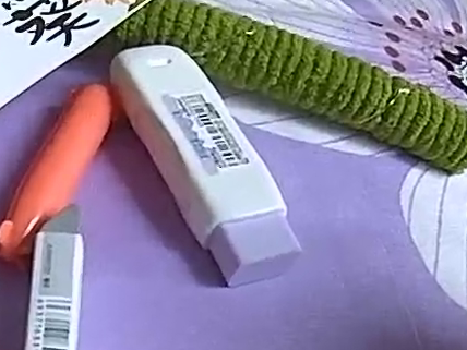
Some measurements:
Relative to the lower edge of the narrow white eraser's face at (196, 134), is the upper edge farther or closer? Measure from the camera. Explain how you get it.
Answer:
Normal (right, down, forward): [0.25, -0.64, -0.73]
Result: Farther
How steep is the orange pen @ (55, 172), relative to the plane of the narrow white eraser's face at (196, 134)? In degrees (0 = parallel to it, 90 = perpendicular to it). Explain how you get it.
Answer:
Ends: upper (109, 86); lower (2, 259)
Axis, lower to upper (right, down, forward): [0.27, -0.66, 0.70]
Other normal: [0.25, -0.64, -0.73]
Result: 2°
